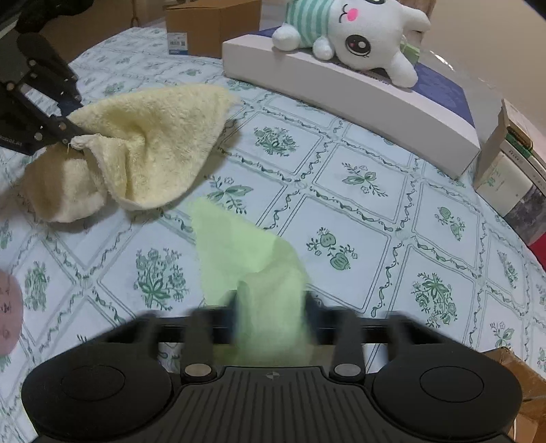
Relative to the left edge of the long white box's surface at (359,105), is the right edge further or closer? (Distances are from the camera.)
Closer
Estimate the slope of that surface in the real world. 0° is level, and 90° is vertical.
81 deg
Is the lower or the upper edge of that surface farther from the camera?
Lower
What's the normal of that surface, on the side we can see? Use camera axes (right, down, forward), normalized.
x=-0.50, y=0.61, z=-0.62
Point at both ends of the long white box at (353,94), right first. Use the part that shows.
(474,161) and (219,56)
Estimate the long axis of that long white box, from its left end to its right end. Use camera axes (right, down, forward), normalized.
x=0.86, y=0.46, z=-0.22
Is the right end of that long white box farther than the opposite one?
No
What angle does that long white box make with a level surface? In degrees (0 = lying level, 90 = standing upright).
0 deg
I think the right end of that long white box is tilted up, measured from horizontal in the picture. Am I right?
No
